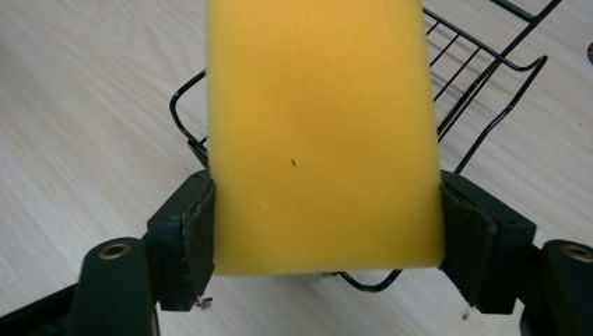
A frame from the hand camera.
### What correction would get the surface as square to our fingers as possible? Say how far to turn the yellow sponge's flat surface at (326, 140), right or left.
turn it 1° right

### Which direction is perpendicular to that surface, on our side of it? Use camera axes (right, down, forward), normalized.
x=-0.01, y=-0.07, z=-1.00

